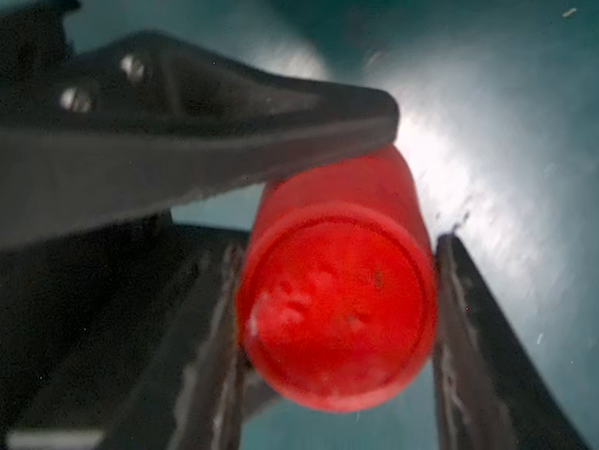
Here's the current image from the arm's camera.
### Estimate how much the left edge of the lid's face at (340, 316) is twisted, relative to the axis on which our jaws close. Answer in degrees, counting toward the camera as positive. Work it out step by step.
Normal (right, down, forward): [-0.12, 0.32, -0.94]
Line between the fingertips: [1.00, 0.02, -0.05]
Result: -4

